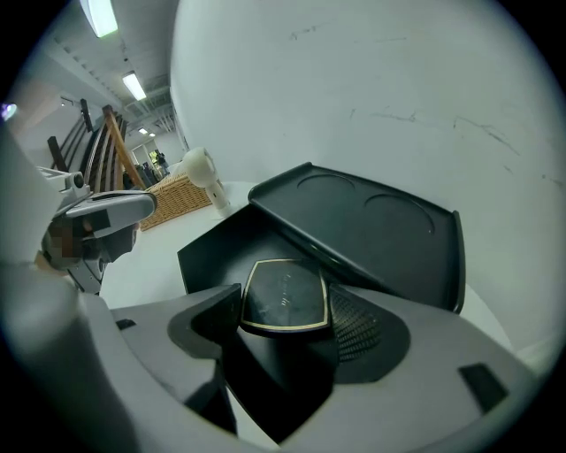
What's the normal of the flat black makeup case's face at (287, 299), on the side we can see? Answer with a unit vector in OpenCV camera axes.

x=-0.08, y=-0.74, z=-0.67

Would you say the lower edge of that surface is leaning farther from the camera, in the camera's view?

no

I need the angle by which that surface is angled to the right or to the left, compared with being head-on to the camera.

to the left by 3 degrees

